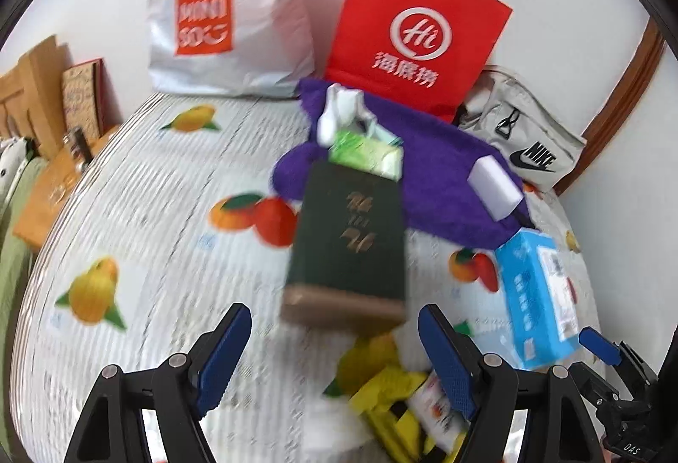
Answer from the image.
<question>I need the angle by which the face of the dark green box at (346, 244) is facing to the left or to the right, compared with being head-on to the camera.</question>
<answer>19° to the right.</answer>
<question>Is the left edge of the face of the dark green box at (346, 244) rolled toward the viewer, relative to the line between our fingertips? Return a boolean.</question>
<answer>True</answer>
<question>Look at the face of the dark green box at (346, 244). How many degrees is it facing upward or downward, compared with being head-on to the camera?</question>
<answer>30° upward.</answer>
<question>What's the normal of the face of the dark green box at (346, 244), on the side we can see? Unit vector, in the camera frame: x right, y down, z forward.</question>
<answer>[0.26, -0.52, -0.81]</answer>
